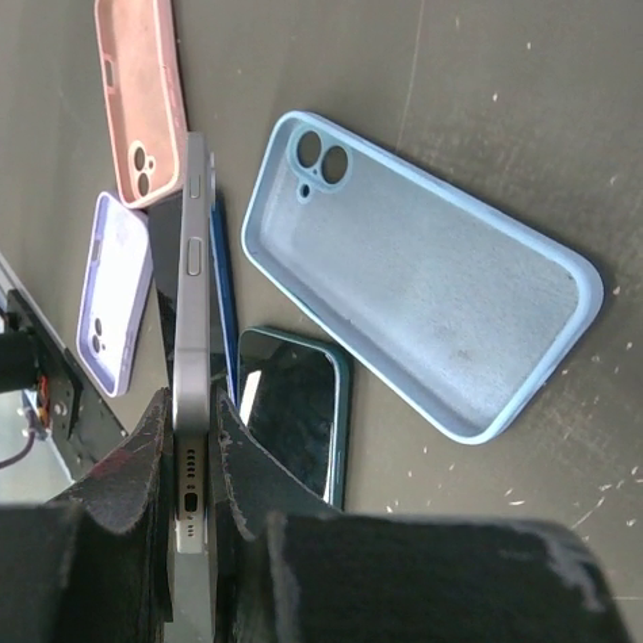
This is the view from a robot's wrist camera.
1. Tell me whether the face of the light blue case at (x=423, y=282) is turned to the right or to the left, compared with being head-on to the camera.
left
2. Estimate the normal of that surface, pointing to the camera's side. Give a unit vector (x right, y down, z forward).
(-0.67, 0.11, -0.74)
